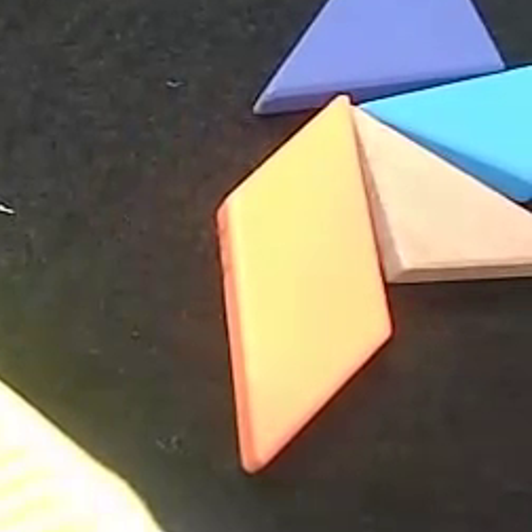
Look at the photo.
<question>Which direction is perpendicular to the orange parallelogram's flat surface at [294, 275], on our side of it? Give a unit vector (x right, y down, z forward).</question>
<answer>(0.29, -0.37, -0.88)</answer>
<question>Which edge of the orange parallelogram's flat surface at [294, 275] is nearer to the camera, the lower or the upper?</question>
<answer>lower</answer>
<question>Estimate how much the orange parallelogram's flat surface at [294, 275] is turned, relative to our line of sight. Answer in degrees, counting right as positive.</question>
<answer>19</answer>
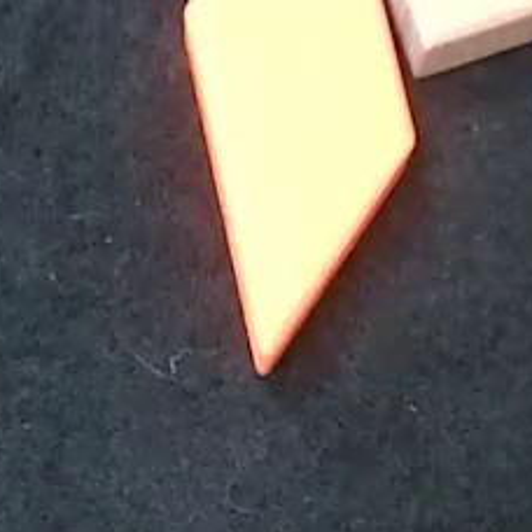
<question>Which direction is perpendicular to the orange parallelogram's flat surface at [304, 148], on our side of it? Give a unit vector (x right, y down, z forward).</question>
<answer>(0.03, -0.33, -0.94)</answer>
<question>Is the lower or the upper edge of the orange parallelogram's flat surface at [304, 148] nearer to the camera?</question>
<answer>lower</answer>
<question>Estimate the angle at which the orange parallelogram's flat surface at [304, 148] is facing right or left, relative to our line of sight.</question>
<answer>4 degrees right</answer>
